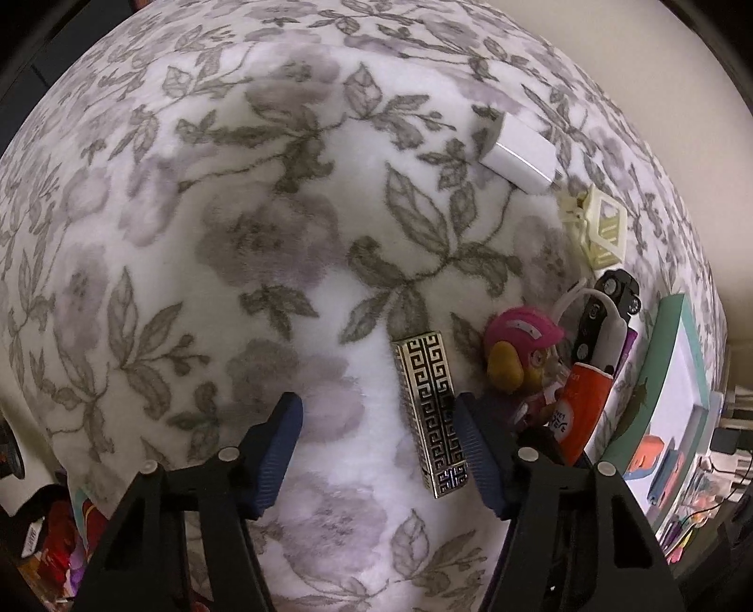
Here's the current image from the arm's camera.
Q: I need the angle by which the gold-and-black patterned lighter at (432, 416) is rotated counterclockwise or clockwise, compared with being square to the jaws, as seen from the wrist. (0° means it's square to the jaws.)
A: 14° CCW
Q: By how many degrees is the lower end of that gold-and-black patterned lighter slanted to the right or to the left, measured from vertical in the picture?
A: 12° right
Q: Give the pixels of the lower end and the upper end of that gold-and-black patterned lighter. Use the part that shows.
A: (447, 496) and (414, 335)
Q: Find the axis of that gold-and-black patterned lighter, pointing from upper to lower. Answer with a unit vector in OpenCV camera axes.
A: (0.23, 0.97, -0.09)
